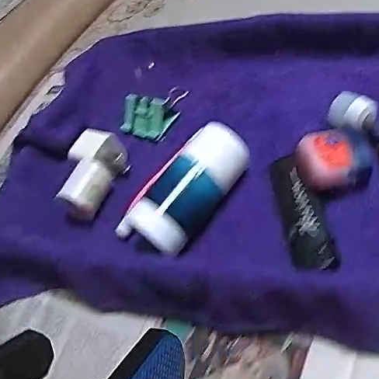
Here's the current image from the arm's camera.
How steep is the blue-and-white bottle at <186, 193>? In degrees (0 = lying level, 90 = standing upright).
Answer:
1°.
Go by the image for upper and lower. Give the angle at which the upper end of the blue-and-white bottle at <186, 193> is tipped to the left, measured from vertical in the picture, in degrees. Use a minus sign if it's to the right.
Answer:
-38
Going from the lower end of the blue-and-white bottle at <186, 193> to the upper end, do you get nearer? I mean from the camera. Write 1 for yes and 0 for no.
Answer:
0
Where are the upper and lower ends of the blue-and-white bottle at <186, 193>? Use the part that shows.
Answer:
<235, 132> and <140, 254>
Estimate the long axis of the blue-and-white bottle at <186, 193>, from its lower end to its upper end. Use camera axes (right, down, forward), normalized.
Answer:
(0.61, -0.75, 0.28)
